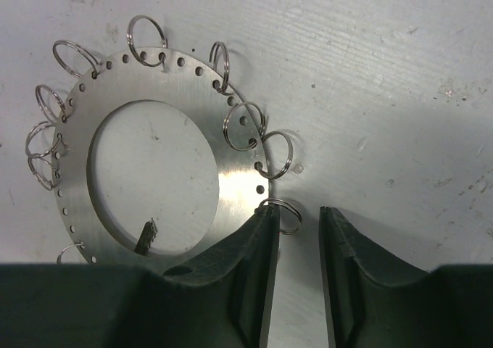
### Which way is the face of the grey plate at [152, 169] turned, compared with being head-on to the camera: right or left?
Left.

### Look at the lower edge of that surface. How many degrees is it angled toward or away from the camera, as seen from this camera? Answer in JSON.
{"direction": "away", "degrees": 12}

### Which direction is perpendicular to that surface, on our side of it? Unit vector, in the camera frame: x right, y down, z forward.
(-0.43, 0.17, -0.89)

